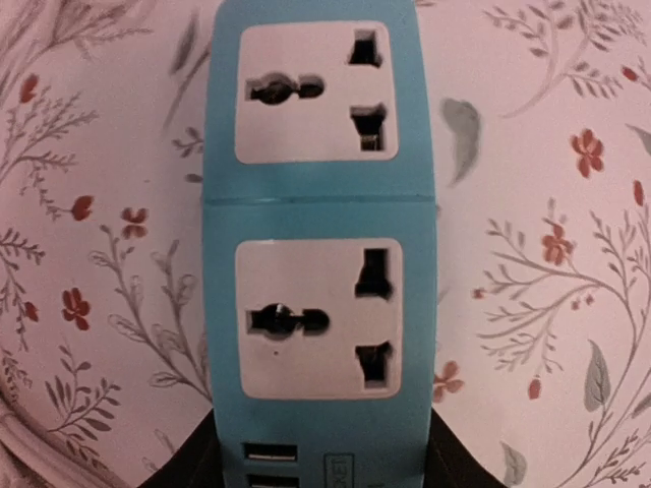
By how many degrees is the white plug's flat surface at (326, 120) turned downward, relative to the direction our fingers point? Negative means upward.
-27
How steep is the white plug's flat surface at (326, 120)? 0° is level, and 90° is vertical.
5°
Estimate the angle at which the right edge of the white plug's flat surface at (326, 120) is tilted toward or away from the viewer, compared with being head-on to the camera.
toward by 1°
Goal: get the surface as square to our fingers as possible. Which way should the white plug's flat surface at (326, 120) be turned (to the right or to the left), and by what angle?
turn it right by 1°
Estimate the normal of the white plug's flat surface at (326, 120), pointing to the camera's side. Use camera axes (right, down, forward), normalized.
[-0.01, -0.03, -1.00]
